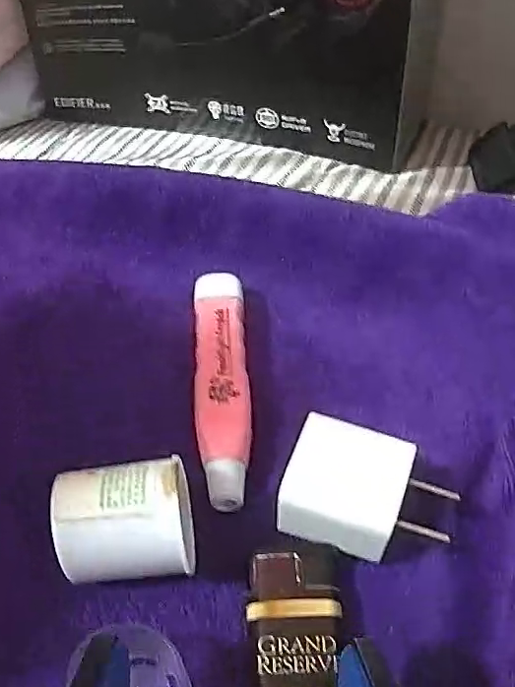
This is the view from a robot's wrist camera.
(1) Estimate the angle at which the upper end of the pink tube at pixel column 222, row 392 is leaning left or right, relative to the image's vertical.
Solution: 2° left
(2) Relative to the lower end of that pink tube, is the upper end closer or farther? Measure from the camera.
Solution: farther
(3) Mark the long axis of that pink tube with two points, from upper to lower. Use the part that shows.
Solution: column 218, row 272 and column 227, row 512
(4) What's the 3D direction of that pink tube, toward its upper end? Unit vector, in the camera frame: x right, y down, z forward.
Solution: [-0.06, -0.74, 0.67]
